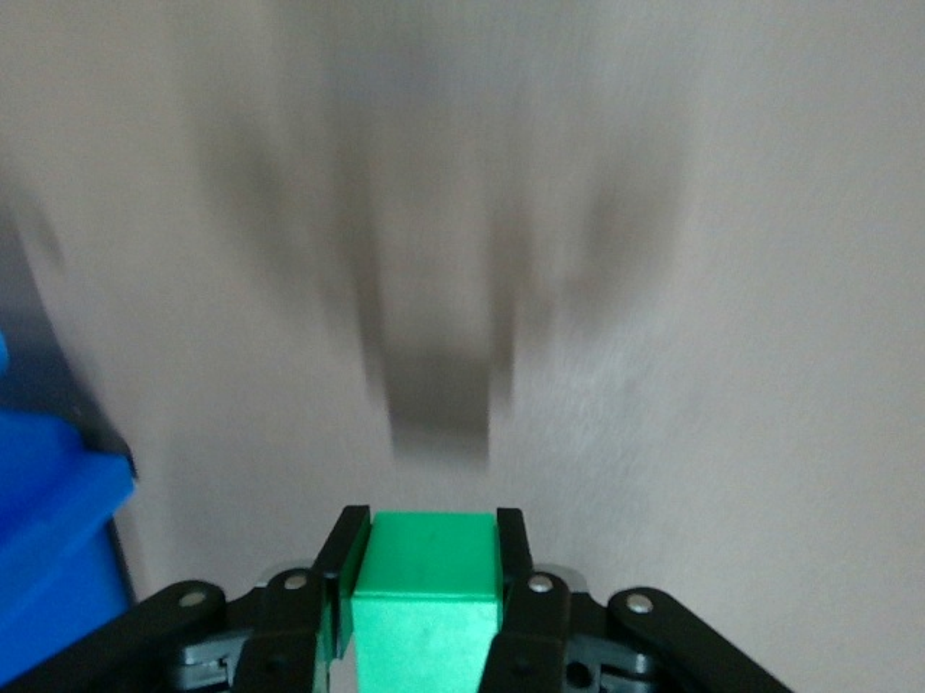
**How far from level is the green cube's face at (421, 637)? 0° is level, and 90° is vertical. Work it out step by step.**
Normal (right, down, forward): [0.00, 0.26, -0.96]
Up: [-0.12, 0.40, -0.91]
Result: 11 degrees

